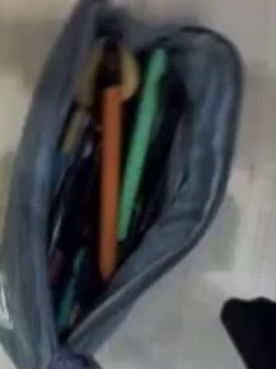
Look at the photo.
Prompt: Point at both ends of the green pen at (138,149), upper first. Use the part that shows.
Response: (159,49) and (119,240)

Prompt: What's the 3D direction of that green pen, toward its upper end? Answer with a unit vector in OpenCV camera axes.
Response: [0.18, -0.98, 0.03]

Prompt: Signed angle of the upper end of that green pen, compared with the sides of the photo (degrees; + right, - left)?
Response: 12

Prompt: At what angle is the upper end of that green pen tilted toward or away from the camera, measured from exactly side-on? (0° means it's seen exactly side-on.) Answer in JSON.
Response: {"direction": "away", "degrees": 5}

